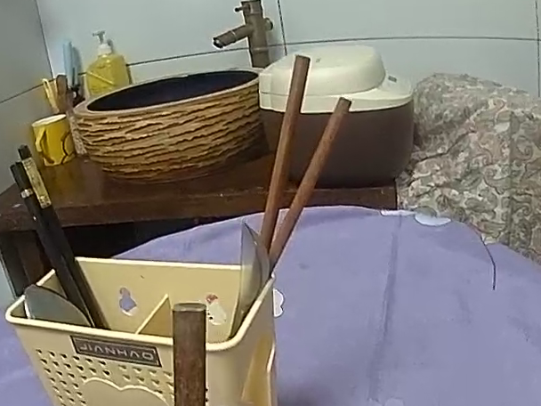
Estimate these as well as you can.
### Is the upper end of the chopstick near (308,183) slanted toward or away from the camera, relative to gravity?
away from the camera

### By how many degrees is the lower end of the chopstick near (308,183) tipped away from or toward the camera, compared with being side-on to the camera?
away from the camera by 6°

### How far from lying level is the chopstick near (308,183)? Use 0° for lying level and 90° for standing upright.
57°

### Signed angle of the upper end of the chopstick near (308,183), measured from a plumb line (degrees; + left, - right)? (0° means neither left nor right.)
-31

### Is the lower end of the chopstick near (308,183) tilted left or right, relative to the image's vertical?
left

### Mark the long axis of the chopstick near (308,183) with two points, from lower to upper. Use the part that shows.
(268,268) and (346,98)

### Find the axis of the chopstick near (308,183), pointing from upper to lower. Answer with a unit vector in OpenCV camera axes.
x=-0.41, y=0.90, z=0.17

